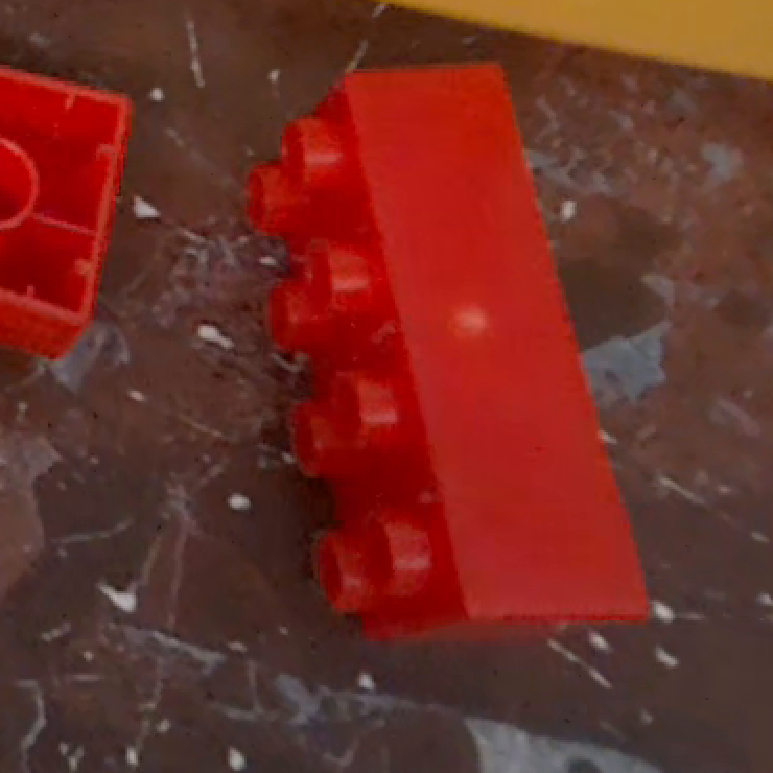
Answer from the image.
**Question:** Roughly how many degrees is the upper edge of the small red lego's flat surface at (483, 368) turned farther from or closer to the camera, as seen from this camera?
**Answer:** farther by 16 degrees

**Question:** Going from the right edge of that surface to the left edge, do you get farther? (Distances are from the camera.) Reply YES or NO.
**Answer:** NO

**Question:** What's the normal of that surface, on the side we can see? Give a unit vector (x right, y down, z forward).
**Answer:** x=0.35, y=-0.24, z=-0.91

